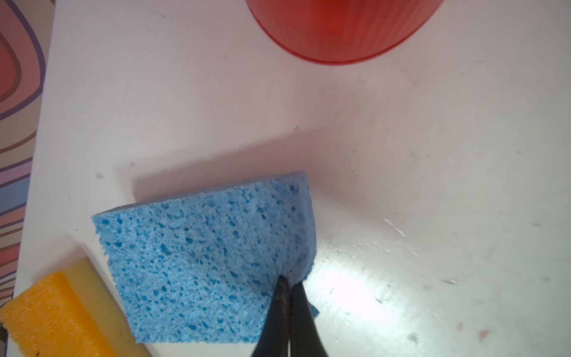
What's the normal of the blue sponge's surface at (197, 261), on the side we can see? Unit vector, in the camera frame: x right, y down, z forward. x=-0.18, y=0.19, z=-0.97
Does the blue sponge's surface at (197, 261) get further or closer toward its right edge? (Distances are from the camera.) closer
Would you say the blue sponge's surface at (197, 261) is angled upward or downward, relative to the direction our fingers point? upward
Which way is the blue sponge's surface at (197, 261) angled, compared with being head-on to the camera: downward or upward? downward
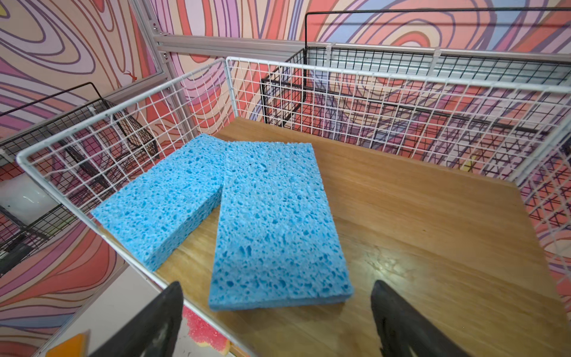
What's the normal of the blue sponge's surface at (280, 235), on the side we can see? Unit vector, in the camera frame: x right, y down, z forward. x=0.07, y=-0.69, z=-0.72
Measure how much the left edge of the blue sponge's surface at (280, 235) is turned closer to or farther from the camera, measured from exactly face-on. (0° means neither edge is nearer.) closer to the camera by 4 degrees
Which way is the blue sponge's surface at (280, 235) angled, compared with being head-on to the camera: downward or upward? upward
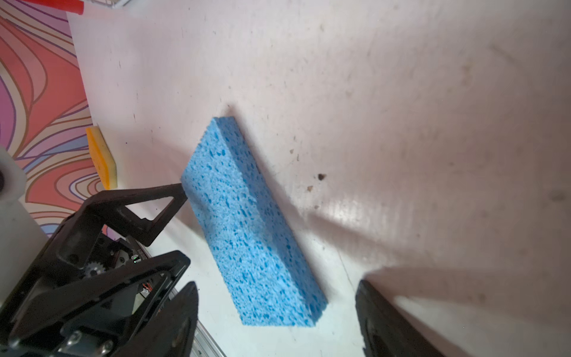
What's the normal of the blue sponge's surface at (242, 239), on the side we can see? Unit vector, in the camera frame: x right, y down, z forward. x=-0.61, y=0.23, z=-0.76
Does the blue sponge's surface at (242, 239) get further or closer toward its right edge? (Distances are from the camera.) closer
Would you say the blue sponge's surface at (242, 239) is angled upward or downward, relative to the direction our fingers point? upward
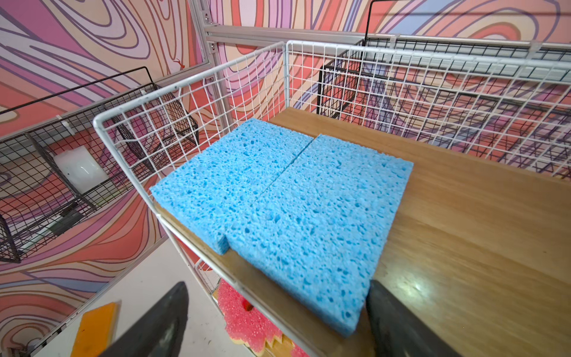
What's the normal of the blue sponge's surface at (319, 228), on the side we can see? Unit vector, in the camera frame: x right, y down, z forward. x=-0.02, y=-0.75, z=-0.66
